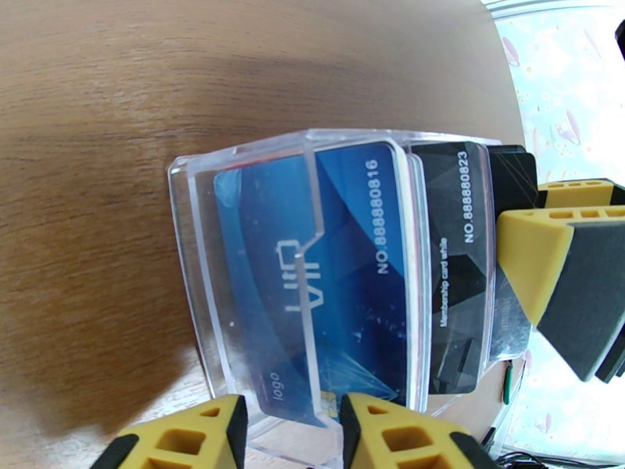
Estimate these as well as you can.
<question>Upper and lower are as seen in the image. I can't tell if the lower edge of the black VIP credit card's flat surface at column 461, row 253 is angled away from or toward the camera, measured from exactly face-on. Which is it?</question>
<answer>Away</answer>
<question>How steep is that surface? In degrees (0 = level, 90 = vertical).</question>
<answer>47°</answer>
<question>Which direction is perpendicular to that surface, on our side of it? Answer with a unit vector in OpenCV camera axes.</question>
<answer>(-0.09, 0.17, -0.98)</answer>
